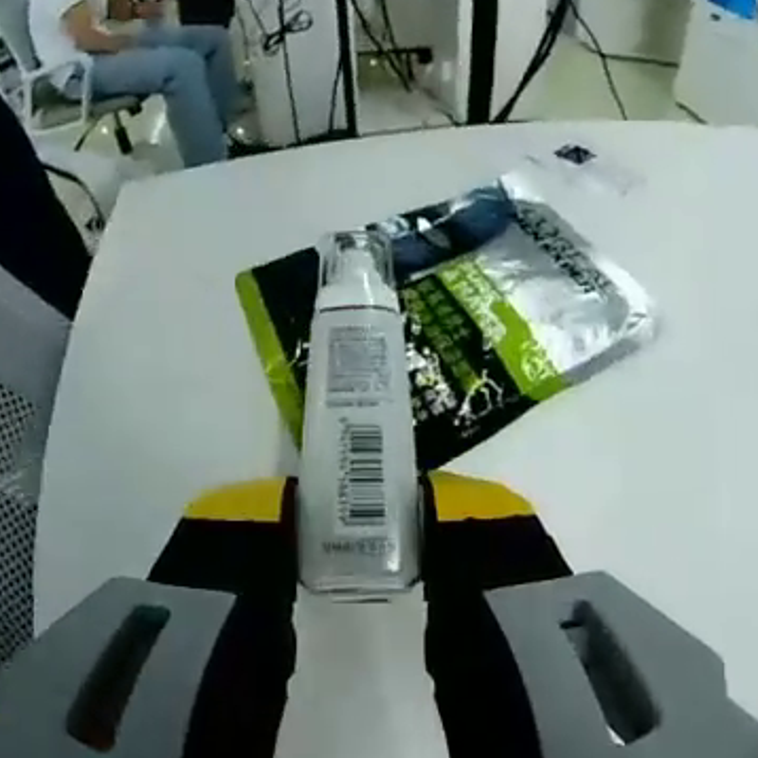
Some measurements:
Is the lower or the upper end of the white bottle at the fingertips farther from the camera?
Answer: upper
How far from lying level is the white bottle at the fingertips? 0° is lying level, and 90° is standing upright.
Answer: 1 degree
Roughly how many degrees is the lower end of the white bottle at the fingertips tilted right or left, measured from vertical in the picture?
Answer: 0 degrees
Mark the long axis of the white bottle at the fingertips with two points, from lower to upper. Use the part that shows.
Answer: (x=357, y=598) and (x=355, y=232)
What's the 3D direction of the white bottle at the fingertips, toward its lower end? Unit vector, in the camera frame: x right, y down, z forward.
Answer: x=0.04, y=0.86, z=-0.51
